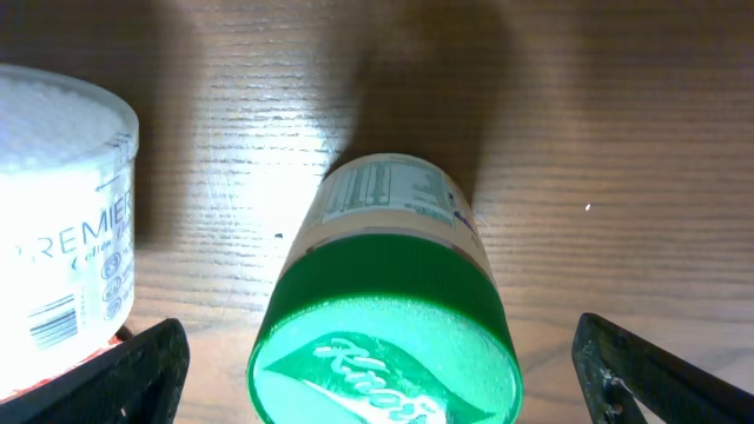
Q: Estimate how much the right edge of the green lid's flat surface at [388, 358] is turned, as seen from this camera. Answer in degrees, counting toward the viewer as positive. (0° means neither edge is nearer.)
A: 2
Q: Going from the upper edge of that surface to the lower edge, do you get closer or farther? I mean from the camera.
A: Farther.
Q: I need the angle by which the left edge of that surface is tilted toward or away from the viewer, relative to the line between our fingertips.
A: 3° away from the viewer.
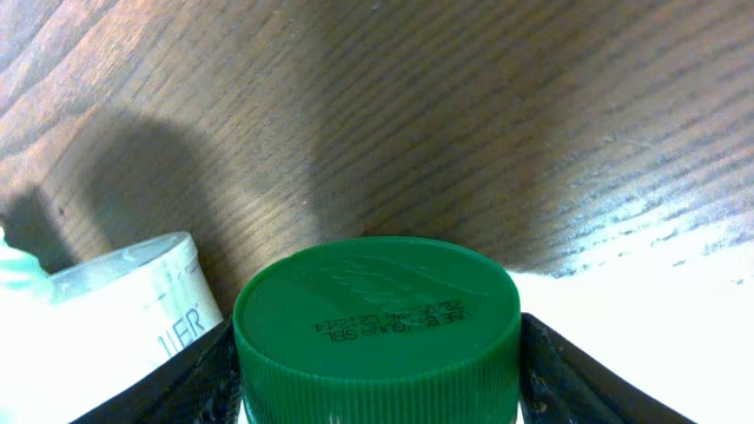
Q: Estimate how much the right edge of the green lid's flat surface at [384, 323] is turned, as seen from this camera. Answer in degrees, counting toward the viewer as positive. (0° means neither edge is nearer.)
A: 2
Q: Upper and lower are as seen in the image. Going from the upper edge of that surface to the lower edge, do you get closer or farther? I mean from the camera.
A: Closer.
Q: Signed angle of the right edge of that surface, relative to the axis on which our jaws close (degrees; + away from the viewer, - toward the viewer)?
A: -3
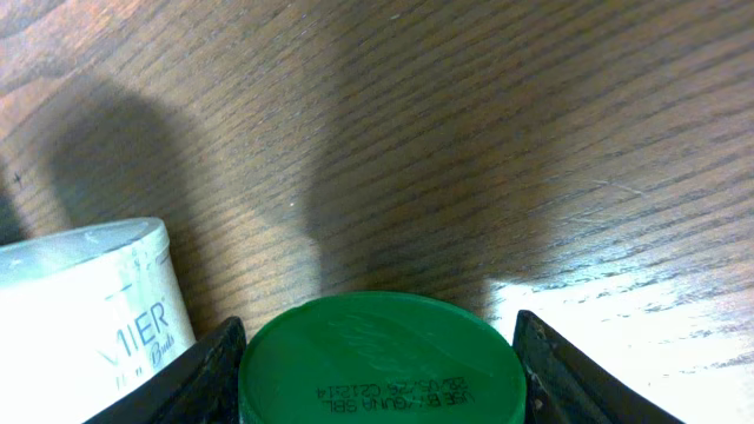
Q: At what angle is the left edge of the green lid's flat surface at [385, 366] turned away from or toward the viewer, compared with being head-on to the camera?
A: 3° toward the viewer.
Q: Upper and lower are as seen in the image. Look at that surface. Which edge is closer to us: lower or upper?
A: The lower edge.
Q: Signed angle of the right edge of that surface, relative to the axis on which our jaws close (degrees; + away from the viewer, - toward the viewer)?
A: 1
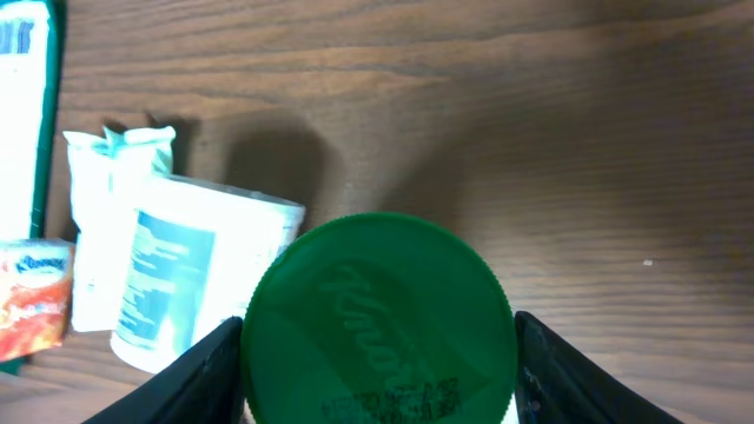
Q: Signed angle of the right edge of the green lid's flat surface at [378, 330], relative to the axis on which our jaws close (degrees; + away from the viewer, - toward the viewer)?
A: 2
